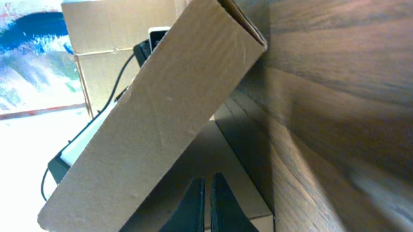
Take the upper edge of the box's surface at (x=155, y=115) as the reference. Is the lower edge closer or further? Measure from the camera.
further

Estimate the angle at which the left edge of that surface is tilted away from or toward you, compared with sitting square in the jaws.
9° toward

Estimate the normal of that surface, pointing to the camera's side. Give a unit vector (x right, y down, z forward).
[0.17, 0.31, -0.94]

